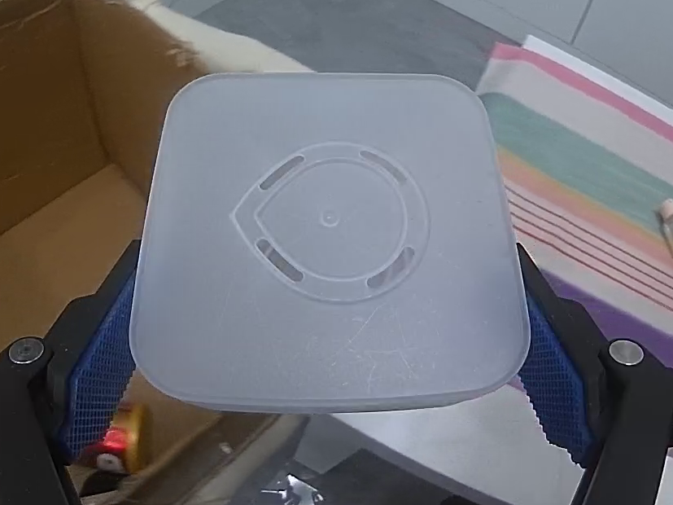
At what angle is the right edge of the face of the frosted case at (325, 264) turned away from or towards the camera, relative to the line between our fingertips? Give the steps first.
Normal (right, down, forward): x=0.04, y=-0.32, z=-0.95
Line between the fingertips: x=1.00, y=0.00, z=0.04
Result: 0 deg
